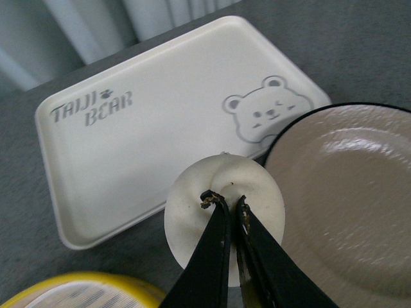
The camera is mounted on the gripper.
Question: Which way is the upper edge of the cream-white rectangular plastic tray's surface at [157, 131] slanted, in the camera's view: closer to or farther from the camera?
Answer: farther from the camera

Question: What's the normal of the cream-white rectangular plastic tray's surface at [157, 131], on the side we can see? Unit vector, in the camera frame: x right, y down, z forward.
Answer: x=-0.12, y=-0.54, z=-0.83

